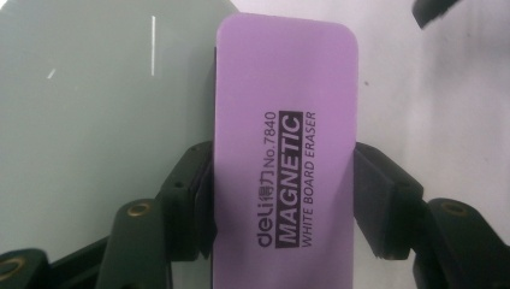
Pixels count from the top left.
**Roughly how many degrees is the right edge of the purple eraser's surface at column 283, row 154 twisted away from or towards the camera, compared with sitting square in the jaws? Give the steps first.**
Normal (right, down, forward): [0.15, -0.01, -0.99]
Line between the fingertips: [1.00, 0.00, 0.00]
Result: 9 degrees away.

